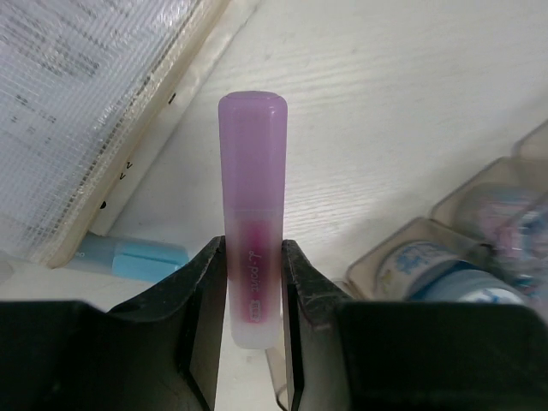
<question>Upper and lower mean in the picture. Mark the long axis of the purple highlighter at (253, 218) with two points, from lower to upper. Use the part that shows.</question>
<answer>(254, 349) and (253, 91)</answer>
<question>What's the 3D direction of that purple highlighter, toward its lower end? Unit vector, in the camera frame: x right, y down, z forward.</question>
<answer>[-0.02, 0.93, 0.36]</answer>
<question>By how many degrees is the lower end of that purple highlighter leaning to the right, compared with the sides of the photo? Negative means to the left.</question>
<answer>0</answer>
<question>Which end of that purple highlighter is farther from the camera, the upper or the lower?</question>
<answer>The lower end.</answer>
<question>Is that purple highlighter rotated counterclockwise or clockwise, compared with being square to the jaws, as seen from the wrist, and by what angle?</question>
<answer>Clockwise by 1 degree.</answer>
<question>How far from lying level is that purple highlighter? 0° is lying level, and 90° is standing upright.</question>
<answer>7 degrees.</answer>
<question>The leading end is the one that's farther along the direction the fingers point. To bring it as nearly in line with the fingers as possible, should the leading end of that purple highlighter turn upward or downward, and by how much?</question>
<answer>Turn it downward by 61 degrees.</answer>
